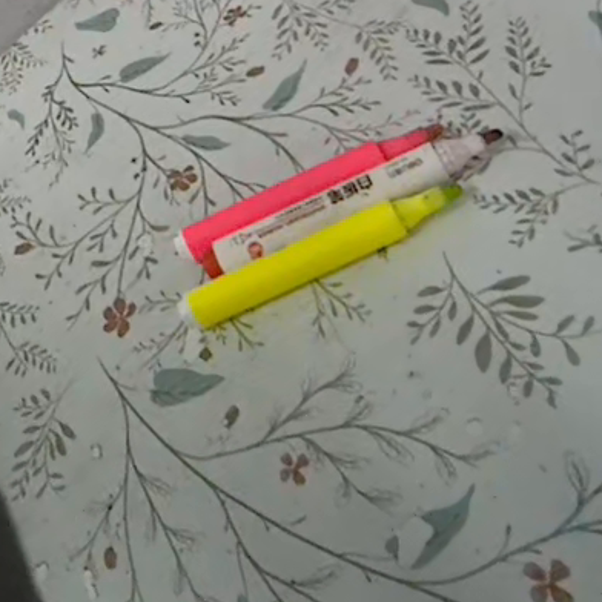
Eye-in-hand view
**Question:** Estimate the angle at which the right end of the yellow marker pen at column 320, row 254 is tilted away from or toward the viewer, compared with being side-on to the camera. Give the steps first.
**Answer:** Ends: right column 459, row 190; left column 190, row 315
Axis, left to right (right, down, forward): x=0.90, y=-0.43, z=-0.10
Result: Toward by 4°.

